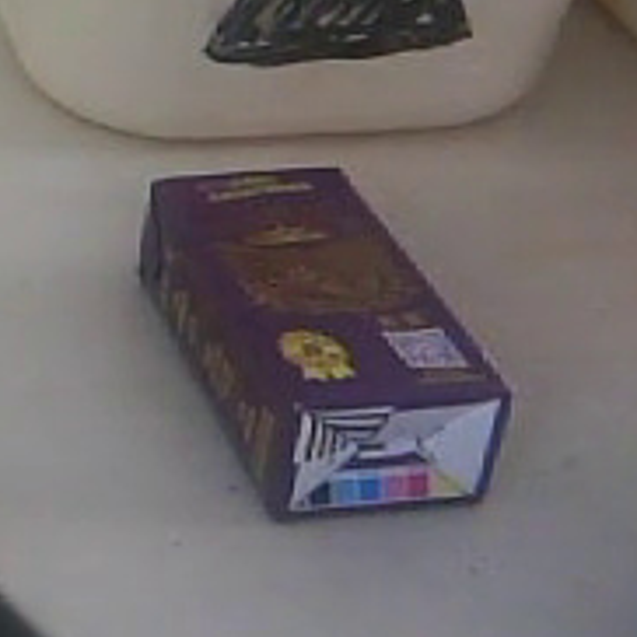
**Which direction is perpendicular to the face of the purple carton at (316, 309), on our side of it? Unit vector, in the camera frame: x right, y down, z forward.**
(0.13, -0.81, -0.57)

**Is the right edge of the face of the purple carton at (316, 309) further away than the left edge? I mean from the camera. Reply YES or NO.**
YES

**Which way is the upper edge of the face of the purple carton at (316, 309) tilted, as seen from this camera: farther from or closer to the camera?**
farther from the camera

